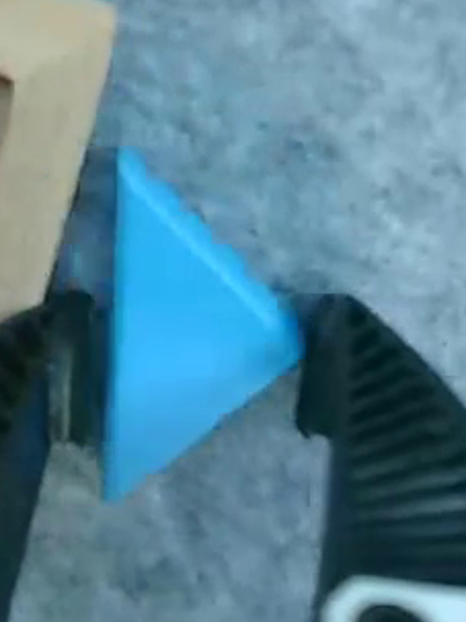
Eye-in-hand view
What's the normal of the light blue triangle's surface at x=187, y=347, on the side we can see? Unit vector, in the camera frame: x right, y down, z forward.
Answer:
x=0.10, y=0.42, z=-0.90
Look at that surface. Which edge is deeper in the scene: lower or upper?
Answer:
lower
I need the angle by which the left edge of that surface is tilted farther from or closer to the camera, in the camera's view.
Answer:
closer by 4°
